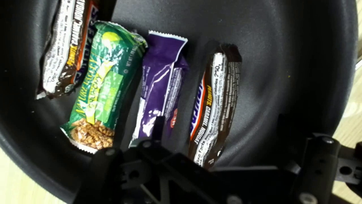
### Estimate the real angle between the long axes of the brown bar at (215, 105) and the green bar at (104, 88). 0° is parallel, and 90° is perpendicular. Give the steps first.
Ends: lower (201, 167); upper (229, 43)
Axis, upper to lower (right, down, forward): [-0.13, 0.90, 0.42]
Other ends: upper (127, 28); lower (80, 151)
Other axis, lower to upper: [0.45, -0.81, -0.38]
Result: 19 deg.

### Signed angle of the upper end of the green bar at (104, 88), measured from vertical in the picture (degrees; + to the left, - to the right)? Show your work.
Ends: upper (127, 28); lower (80, 151)
Result: -21

